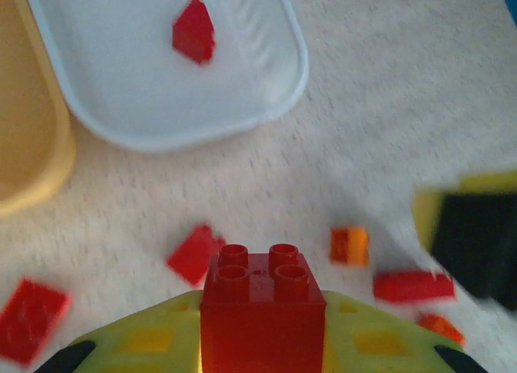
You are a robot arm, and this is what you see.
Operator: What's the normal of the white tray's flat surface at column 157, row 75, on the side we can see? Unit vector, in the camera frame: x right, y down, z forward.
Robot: [0.28, -0.14, -0.95]
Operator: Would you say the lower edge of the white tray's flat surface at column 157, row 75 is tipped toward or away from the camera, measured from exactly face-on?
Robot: Toward.
